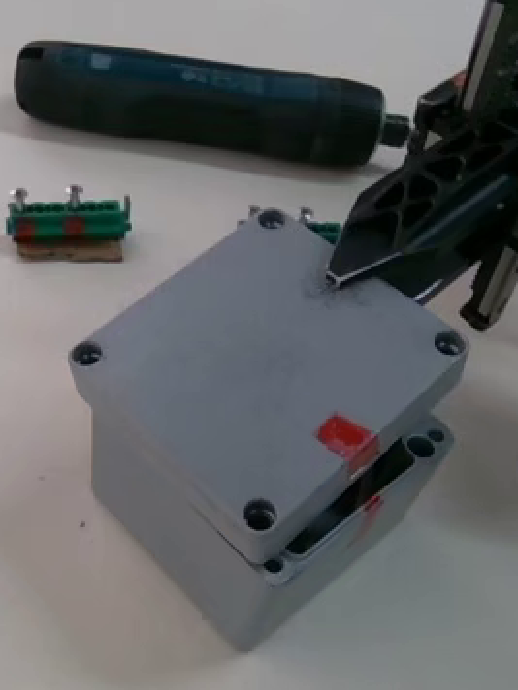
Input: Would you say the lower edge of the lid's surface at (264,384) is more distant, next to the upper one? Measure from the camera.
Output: no
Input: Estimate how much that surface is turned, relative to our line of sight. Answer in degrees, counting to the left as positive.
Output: -6
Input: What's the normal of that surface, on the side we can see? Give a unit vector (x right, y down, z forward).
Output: [0.08, -0.61, -0.79]
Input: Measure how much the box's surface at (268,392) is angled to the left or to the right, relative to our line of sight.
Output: 6 deg right
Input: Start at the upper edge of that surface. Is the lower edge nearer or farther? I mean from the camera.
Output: nearer
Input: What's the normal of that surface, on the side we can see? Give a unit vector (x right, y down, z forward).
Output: [0.08, -0.61, -0.79]
